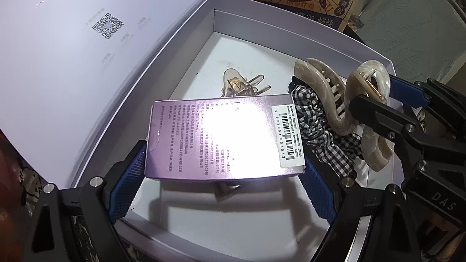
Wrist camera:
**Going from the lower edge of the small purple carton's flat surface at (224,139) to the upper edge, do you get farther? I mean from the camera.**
Yes

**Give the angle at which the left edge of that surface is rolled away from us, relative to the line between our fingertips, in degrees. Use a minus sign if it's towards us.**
4

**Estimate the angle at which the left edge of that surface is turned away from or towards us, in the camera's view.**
2° away

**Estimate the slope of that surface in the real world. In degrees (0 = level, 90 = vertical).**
6°

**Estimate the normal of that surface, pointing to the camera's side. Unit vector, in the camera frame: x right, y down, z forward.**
[0.00, -0.32, -0.95]

